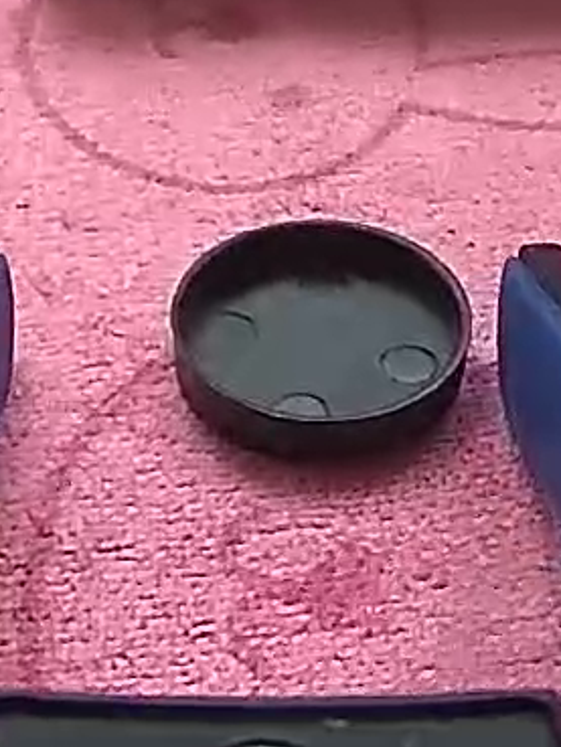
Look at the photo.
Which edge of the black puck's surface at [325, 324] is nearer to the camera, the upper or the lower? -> The lower edge.
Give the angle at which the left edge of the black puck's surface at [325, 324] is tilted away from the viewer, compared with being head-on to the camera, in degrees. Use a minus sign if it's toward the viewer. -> -2
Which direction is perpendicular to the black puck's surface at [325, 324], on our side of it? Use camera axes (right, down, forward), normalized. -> [0.00, -0.43, -0.90]
